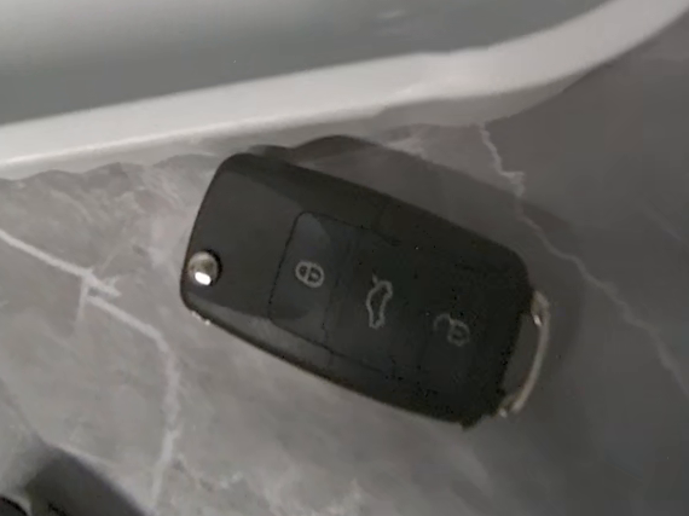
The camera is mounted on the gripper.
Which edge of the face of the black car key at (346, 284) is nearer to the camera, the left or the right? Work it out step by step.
Normal (right, down, forward): [-0.17, -0.06, -0.98]
Result: Right
